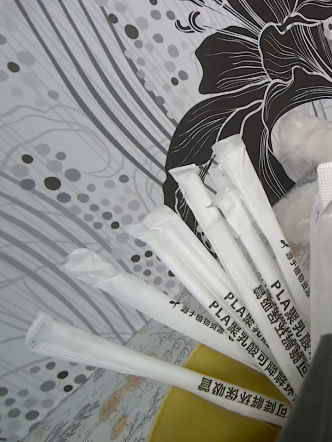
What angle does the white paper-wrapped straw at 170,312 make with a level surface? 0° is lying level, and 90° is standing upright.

58 degrees

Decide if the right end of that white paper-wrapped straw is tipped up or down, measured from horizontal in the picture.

Down

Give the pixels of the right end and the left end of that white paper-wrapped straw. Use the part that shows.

259,362 and 68,254

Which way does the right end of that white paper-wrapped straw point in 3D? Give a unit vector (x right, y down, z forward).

[0.81, 0.57, -0.12]

